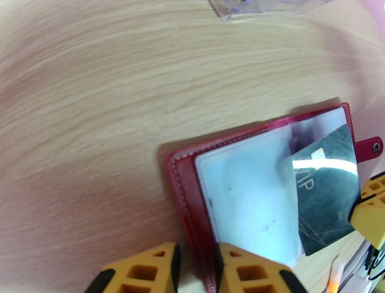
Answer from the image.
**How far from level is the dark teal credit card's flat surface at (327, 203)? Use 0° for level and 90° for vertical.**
24 degrees

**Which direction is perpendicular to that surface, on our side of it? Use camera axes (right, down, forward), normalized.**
[-0.10, 0.02, -1.00]

